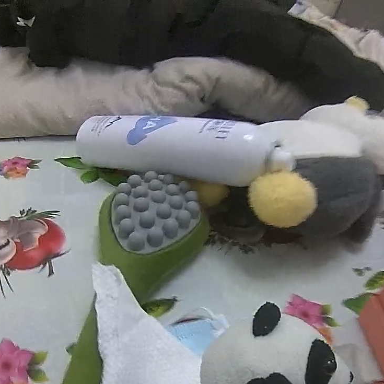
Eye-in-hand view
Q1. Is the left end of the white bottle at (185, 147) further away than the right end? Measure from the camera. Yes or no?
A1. Yes

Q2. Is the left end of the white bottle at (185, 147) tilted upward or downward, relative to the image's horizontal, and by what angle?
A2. 6° up

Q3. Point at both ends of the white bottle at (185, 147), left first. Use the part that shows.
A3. (76, 140) and (294, 164)

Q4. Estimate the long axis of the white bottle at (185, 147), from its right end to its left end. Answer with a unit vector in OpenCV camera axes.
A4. [-0.87, -0.16, 0.46]

